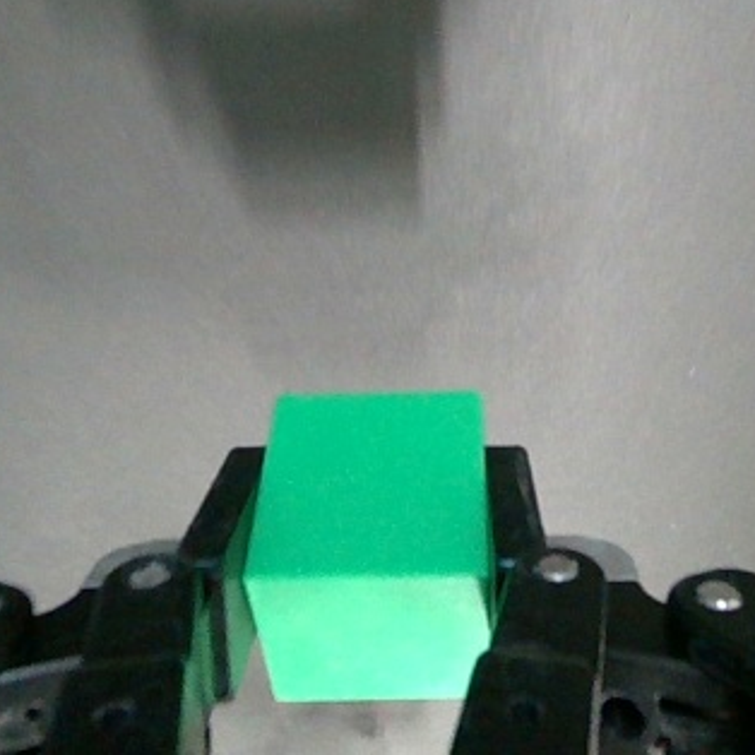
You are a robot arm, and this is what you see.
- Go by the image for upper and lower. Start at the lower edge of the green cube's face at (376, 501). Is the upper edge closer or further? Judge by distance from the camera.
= Further
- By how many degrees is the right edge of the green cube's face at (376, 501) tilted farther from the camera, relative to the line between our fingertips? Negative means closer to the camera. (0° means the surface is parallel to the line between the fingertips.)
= 3
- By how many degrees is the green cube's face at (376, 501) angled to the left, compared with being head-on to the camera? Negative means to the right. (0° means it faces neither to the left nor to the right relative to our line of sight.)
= 1
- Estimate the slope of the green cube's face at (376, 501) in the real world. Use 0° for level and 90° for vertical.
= 86 deg
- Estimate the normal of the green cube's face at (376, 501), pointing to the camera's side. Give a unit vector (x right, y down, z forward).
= x=-0.01, y=-0.67, z=-0.74
